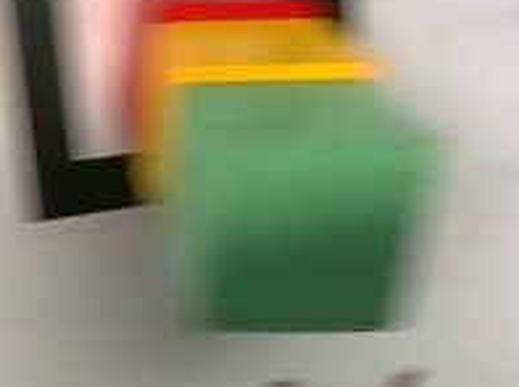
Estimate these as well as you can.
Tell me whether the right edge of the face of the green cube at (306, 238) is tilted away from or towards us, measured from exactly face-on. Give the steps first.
Normal (right, down, forward): (0.25, 0.38, -0.89)
Result: away from us
